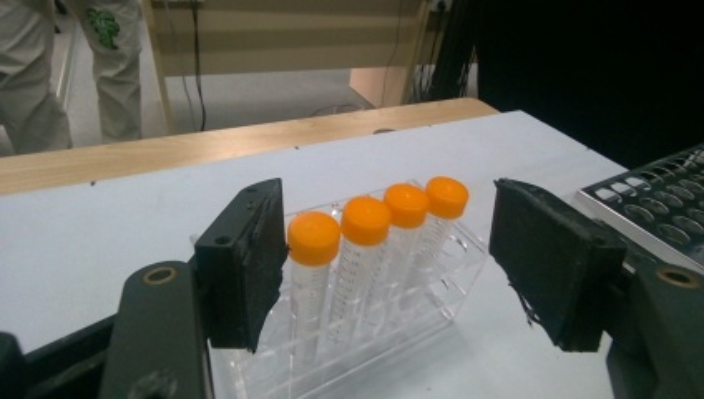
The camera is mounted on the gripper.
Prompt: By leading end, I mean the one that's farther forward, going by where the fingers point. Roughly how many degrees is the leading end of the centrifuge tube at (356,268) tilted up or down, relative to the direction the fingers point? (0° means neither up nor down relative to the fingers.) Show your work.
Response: Ends: lower (337,344); upper (374,198)
Axis, upper to lower (right, down, forward): (-0.17, 0.81, 0.57)
Fingers: (0.00, -0.30, 0.95)
Result: 72 degrees down

